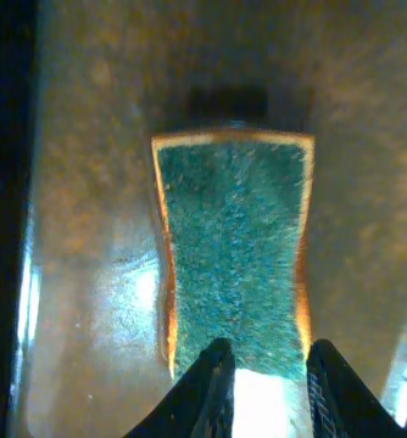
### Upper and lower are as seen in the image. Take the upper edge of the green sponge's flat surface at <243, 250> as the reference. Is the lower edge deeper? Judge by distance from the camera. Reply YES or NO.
YES

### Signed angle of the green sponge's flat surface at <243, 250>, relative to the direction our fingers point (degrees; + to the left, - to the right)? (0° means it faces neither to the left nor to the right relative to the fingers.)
-4

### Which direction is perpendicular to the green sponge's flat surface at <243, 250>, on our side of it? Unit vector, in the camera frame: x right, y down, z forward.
(-0.09, 0.25, -0.96)

